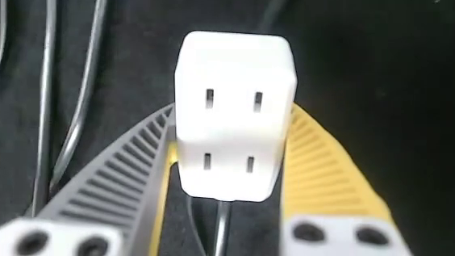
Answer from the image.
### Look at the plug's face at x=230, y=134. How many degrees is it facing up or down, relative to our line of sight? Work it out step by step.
Normal (right, down, forward): [-0.04, 0.62, -0.78]
Result: 40 deg down

